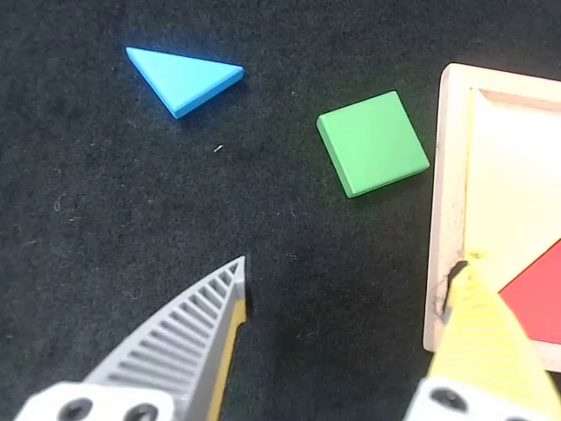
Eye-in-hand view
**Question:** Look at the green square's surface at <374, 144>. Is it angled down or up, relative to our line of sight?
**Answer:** up

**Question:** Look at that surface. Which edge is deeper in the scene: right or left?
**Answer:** right

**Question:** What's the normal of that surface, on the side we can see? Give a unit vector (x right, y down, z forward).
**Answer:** [0.10, -0.19, -0.98]

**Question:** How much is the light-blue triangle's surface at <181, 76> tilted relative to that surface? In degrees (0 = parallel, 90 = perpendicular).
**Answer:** 3 deg

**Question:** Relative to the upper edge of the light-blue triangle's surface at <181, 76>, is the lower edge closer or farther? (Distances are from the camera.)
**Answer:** closer

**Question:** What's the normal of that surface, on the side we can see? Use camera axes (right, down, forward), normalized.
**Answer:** [0.10, -0.24, -0.97]

